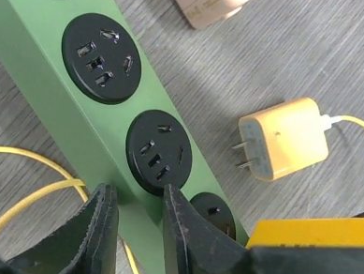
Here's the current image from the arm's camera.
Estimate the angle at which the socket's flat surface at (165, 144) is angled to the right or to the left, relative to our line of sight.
to the right by 40°
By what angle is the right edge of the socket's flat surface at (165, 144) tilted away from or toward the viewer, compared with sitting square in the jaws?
away from the viewer by 36°
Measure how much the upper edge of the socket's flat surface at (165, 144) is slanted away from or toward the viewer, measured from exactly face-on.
away from the viewer by 12°
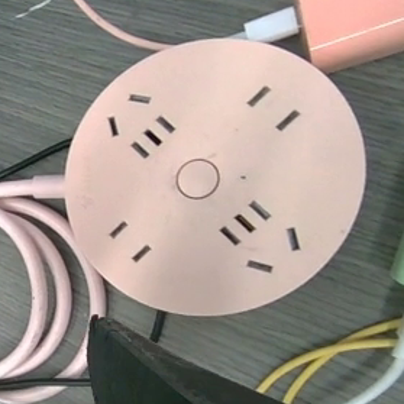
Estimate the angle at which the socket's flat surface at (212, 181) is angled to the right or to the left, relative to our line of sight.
to the left by 5°
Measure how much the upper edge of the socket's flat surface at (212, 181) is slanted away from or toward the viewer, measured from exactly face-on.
away from the viewer by 6°
